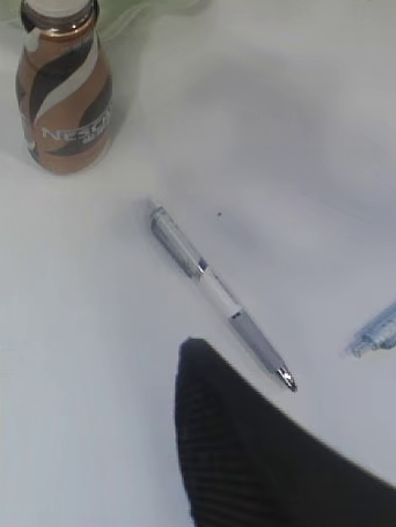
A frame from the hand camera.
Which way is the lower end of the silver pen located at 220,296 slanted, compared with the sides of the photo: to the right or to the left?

To the right.

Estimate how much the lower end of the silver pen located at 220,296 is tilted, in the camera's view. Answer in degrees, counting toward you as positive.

1

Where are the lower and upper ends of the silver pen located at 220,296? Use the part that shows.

298,389 and 150,211

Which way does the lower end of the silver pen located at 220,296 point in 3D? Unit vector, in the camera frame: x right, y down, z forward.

(0.63, 0.77, -0.08)

